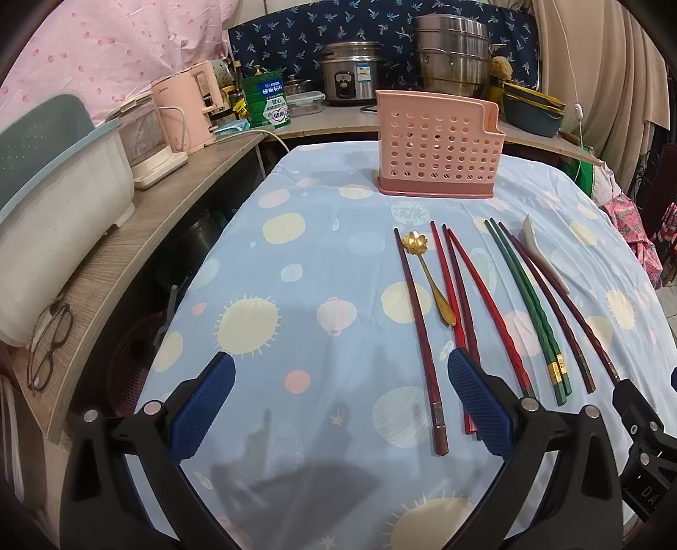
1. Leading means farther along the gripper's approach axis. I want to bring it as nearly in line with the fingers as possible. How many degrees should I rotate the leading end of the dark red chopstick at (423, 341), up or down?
Turn it 32° down
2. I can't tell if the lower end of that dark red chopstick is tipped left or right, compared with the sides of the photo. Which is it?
Right
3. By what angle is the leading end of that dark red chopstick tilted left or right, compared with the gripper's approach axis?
1° left
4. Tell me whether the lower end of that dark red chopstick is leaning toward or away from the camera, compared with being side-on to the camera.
Toward
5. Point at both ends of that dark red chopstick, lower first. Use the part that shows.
(442, 455) and (395, 228)
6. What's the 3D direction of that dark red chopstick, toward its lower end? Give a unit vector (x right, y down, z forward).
[0.02, 0.74, -0.68]
